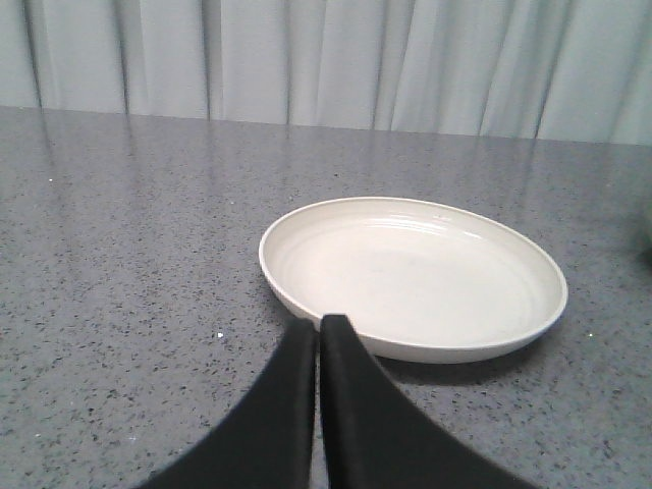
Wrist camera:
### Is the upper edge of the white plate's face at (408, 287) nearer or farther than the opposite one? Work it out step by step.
Normal (right, down, forward): (0.05, -0.87, -0.49)
Result: Farther.

